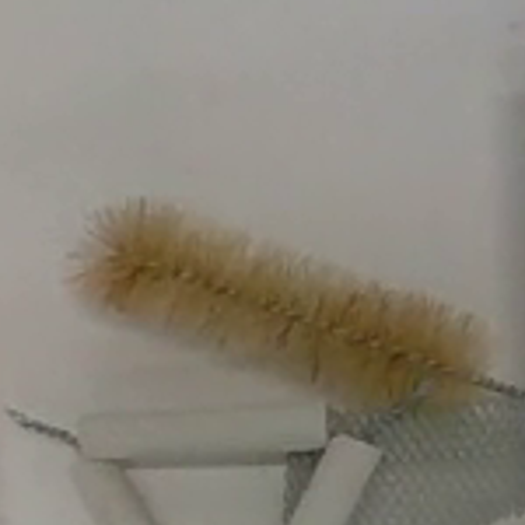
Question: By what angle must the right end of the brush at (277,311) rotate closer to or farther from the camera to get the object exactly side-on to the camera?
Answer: Turn it 18° farther from the camera.

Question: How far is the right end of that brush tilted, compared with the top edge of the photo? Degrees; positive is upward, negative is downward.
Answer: -19

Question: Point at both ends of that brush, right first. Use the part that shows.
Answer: (478,381) and (84,243)

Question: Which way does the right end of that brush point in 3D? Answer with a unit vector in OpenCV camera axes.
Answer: x=0.89, y=0.32, z=-0.33

